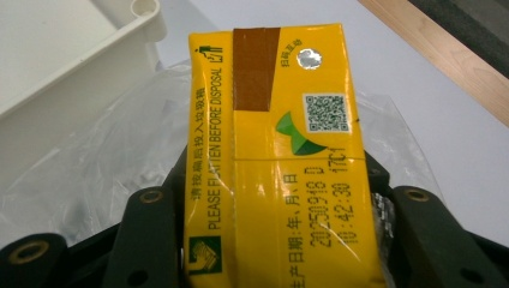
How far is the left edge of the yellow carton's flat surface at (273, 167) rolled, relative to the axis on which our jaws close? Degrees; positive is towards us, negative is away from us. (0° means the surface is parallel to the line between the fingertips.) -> -4
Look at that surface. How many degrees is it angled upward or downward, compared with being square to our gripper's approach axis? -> Upward by 34 degrees
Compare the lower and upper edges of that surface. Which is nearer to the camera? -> The lower edge
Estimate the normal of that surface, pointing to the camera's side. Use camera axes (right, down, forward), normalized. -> x=-0.06, y=-0.28, z=-0.96
